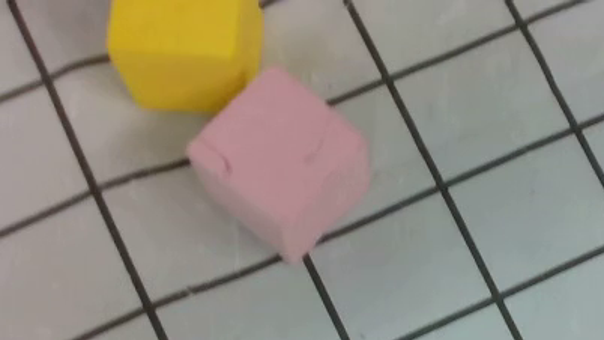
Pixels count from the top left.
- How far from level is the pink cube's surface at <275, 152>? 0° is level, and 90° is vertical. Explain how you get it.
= Normal (right, down, forward): (-0.09, -0.36, -0.93)
Up: (-0.11, -0.38, -0.92)
Result: 2°
